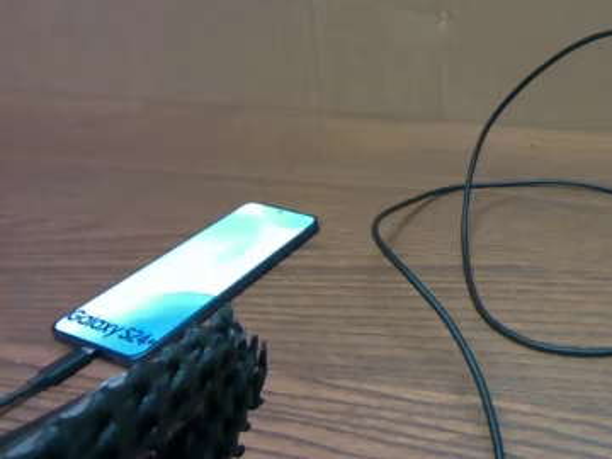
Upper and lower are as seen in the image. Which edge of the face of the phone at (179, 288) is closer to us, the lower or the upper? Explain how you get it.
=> Normal (right, down, forward): (-0.18, -0.83, -0.52)
Result: Lower
